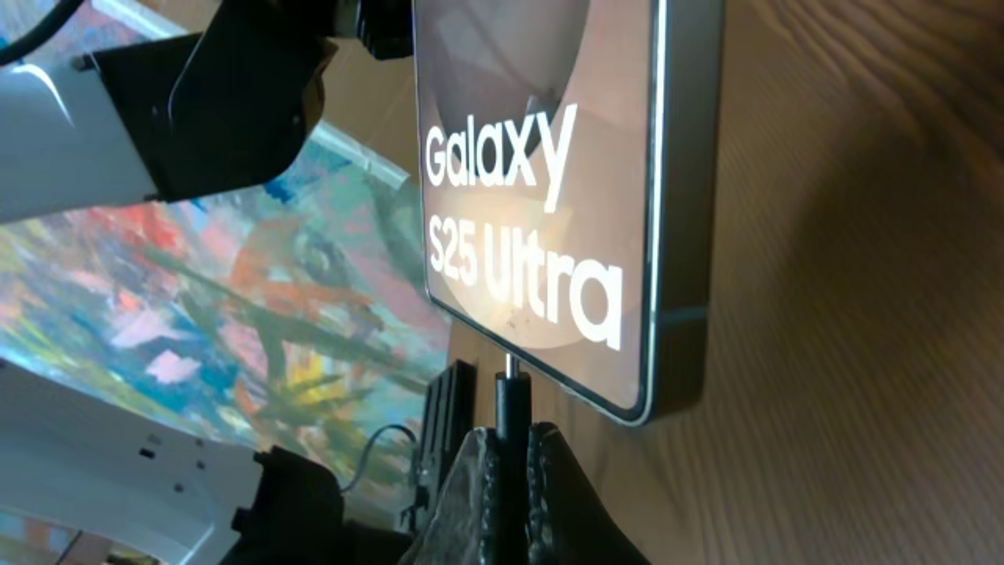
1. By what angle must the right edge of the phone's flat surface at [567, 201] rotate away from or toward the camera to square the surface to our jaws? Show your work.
Normal (right, down, forward): x=-0.88, y=0.10, z=-0.46
Line between the fingertips: x=1.00, y=0.01, z=0.00
Result: turn it 62 deg away from the camera
